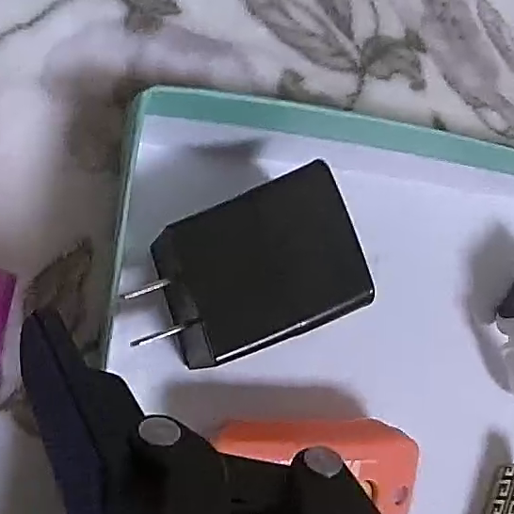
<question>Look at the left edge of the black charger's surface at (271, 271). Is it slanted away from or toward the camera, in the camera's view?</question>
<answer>toward the camera</answer>
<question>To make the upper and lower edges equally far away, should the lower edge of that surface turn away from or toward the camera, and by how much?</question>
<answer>turn it 11° away from the camera</answer>
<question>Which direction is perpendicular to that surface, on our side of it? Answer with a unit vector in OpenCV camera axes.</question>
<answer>(0.32, -0.20, -0.93)</answer>
